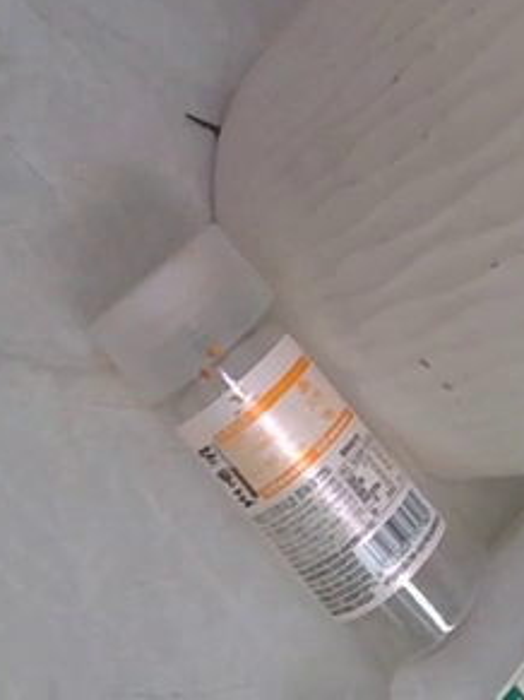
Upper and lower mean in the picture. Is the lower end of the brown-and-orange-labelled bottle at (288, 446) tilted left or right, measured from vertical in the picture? Right
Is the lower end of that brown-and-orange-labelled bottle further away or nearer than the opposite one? Further away
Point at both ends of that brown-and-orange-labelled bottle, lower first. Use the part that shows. (443, 636) and (150, 275)
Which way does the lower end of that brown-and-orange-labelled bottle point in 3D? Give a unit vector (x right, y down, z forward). [0.63, 0.76, 0.15]
